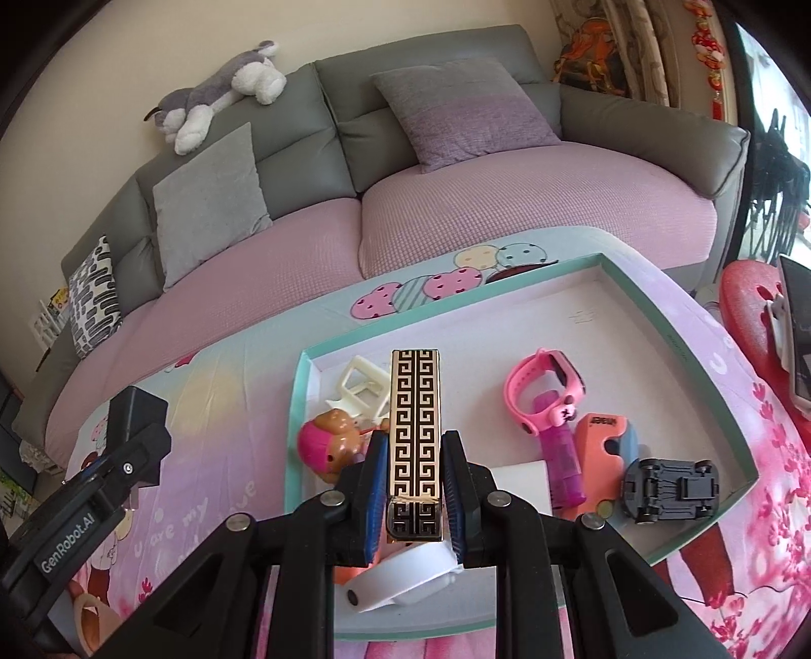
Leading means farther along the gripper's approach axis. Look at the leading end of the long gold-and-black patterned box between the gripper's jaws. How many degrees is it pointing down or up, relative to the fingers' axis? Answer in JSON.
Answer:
{"direction": "up", "degrees": 41}
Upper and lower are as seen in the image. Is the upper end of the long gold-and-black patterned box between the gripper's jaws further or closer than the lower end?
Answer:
further
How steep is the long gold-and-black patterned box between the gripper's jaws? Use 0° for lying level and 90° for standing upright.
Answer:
7 deg
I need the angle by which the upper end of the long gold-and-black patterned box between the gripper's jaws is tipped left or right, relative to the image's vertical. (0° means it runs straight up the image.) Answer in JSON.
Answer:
{"direction": "right", "degrees": 1}
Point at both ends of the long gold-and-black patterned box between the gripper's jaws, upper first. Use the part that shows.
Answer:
417,349 and 413,542
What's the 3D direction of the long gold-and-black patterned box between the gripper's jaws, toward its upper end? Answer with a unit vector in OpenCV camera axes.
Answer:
x=0.04, y=-0.78, z=0.63
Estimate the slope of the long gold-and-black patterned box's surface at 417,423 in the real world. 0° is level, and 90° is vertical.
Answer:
15 deg
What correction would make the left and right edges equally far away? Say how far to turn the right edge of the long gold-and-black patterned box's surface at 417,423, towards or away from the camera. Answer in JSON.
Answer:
{"turn": "away", "degrees": 1}
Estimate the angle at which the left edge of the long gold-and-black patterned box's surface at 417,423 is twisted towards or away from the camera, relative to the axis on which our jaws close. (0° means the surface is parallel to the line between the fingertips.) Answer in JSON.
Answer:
{"direction": "away", "degrees": 2}
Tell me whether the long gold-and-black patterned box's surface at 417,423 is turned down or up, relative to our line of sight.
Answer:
up
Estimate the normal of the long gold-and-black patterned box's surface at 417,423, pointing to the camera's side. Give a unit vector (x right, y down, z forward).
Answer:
x=-0.05, y=-0.65, z=-0.76
